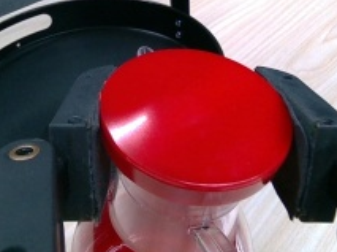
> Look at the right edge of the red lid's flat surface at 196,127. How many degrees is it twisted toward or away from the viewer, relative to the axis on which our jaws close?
4 deg away from the viewer
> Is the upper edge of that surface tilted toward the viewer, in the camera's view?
no
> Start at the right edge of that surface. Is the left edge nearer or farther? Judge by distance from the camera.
nearer
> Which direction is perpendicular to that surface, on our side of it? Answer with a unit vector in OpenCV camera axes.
(0.09, -0.66, -0.74)
